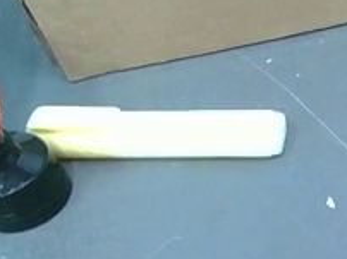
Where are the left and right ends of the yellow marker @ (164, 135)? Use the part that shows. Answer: (27, 133) and (286, 136)
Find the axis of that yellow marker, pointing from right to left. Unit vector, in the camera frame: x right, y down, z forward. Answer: [-0.94, 0.03, 0.35]
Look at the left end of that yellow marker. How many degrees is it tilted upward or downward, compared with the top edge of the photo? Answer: upward by 1°
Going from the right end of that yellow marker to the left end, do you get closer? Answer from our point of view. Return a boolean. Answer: false
